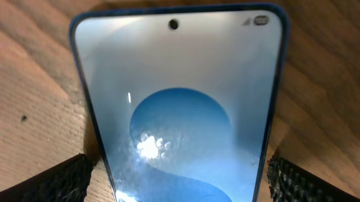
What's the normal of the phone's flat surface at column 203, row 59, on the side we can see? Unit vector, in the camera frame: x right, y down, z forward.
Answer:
(-0.01, 0.34, -0.94)
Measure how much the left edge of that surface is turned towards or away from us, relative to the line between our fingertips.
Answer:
0 degrees.
